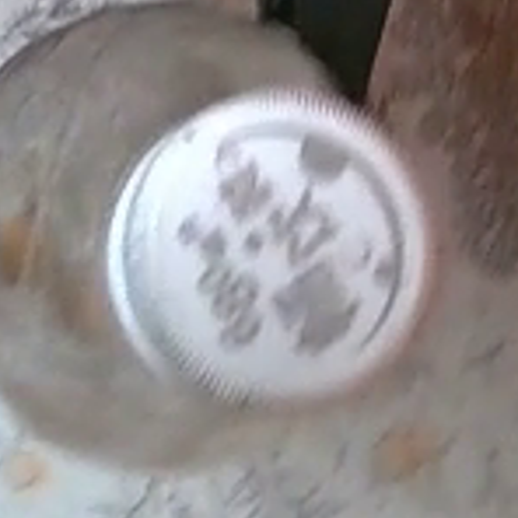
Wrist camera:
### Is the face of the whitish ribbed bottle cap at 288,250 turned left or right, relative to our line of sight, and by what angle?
Right by 4°.

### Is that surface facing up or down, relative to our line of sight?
Down.

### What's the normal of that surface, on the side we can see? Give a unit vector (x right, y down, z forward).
[0.05, 0.22, -0.97]

